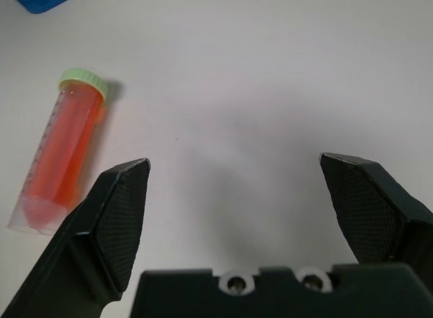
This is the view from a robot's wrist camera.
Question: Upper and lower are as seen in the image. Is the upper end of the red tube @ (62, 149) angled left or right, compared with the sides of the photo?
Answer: right

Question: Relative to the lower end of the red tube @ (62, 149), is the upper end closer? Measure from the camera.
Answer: nope

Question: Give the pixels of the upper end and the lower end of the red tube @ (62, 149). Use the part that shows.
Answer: (90, 70) and (33, 232)

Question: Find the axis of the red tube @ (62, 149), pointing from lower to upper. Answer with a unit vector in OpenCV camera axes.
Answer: (0.07, -0.90, 0.43)

